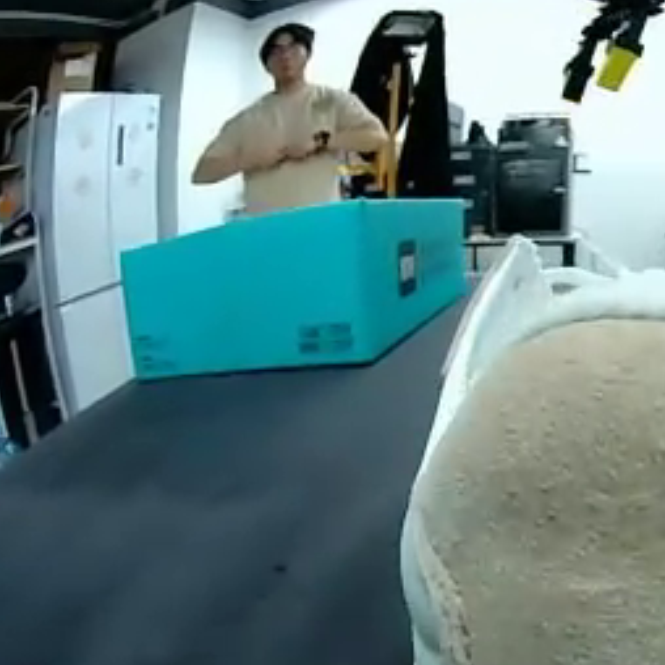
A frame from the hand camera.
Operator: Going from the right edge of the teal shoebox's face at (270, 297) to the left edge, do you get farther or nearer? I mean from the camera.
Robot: farther
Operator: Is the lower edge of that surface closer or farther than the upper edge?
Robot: farther
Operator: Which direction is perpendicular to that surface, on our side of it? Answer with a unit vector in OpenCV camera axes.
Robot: x=-0.43, y=0.24, z=-0.87
